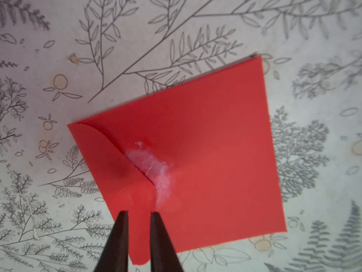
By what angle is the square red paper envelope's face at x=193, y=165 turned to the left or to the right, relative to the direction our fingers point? 5 degrees to the left
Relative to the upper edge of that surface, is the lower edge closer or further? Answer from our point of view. further
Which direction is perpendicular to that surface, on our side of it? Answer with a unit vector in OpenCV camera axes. [0.11, 0.42, -0.90]
